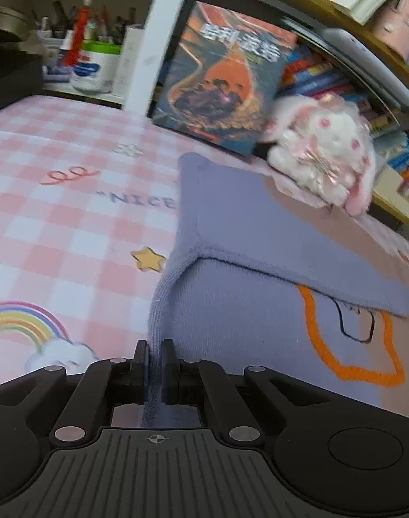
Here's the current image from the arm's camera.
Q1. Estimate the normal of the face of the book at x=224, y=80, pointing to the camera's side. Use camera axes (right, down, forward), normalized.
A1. x=-0.11, y=0.39, z=-0.91

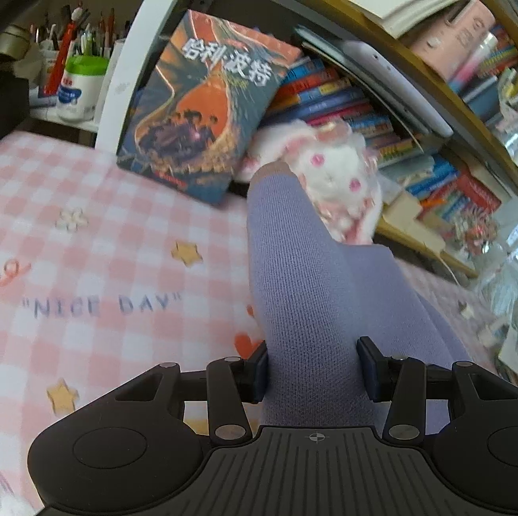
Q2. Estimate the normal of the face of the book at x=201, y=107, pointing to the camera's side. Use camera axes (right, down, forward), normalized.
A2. x=-0.03, y=0.41, z=-0.91

